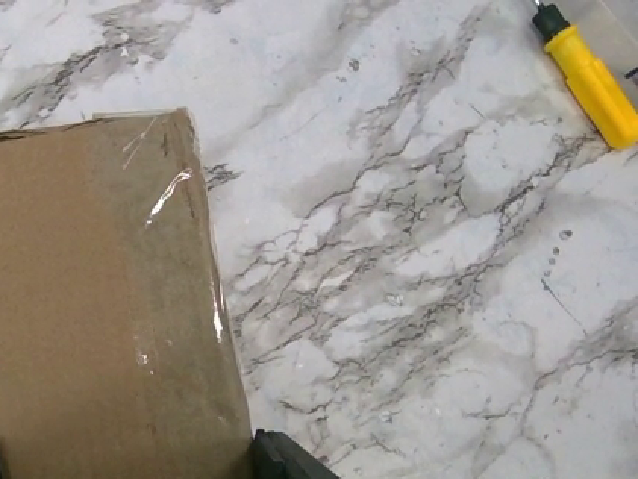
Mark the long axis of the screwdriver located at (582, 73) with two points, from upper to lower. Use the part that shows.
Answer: (536, 0) and (628, 146)
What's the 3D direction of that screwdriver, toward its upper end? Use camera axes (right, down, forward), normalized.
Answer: [-0.55, -0.84, 0.03]
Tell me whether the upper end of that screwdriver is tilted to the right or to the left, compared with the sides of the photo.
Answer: To the left.
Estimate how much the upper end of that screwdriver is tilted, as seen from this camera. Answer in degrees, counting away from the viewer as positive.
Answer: 1
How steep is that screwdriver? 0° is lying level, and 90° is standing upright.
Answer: 1 degree.
